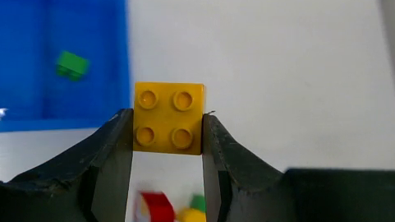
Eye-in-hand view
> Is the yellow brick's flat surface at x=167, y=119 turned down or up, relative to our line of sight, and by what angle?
6° down
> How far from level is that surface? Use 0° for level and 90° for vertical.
36°
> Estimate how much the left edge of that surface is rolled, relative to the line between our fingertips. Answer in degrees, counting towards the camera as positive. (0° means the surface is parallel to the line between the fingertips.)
-6
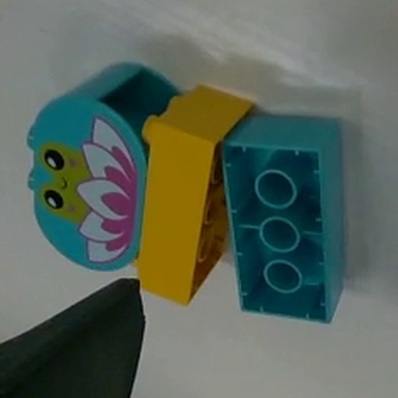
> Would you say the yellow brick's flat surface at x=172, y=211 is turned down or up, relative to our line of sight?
down
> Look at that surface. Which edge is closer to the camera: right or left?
right
